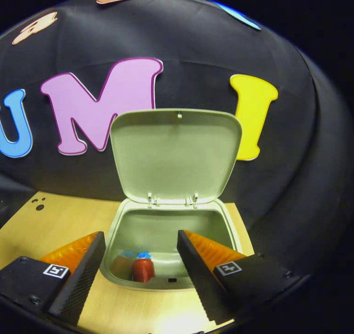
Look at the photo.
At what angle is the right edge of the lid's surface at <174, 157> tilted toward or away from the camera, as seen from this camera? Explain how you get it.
Normal (right, down, forward): x=0.03, y=0.58, z=-0.82
Result: 1° away
